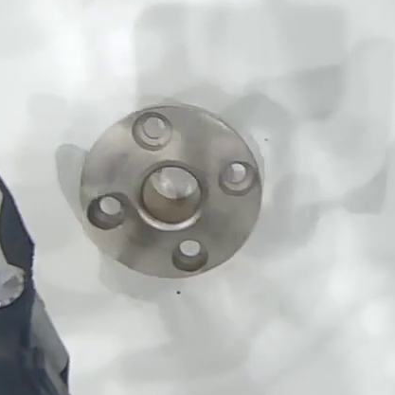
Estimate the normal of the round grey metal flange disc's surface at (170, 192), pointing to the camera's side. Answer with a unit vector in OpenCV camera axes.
[-0.03, 0.30, -0.95]
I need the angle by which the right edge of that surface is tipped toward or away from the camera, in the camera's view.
toward the camera by 6°
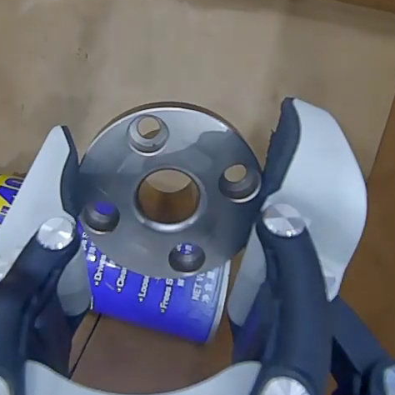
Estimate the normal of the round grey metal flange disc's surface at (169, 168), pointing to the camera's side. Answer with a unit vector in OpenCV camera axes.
[0.01, 0.36, -0.93]
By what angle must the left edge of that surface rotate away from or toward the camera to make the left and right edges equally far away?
turn it toward the camera by 4°
